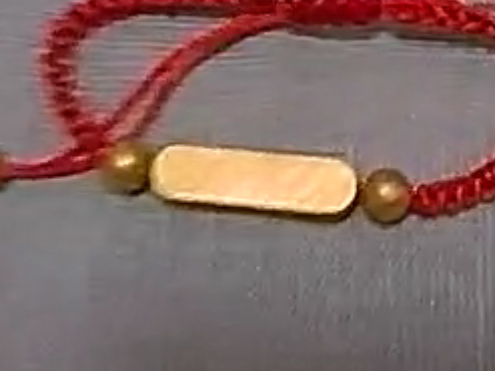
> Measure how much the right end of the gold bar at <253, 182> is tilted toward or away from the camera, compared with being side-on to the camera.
Toward the camera by 4°.
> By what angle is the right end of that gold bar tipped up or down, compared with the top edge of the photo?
Down by 6°.
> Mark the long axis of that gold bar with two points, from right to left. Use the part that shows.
<357, 192> and <150, 169>
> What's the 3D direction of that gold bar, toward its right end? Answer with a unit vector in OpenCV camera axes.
(0.99, 0.12, -0.07)
